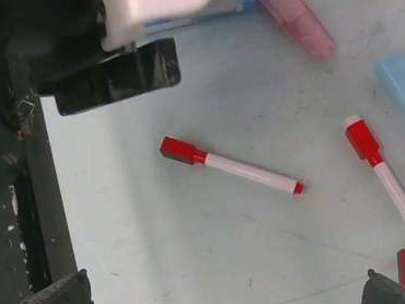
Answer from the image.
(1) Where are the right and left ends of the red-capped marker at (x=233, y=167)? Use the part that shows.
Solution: (x=304, y=189) and (x=161, y=144)
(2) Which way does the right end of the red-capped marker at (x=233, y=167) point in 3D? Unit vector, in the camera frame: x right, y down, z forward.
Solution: x=0.93, y=0.28, z=-0.24
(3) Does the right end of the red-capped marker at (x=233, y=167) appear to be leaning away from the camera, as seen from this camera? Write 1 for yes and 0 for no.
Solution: 0
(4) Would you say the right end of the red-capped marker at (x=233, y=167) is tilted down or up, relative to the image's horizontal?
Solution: Down.
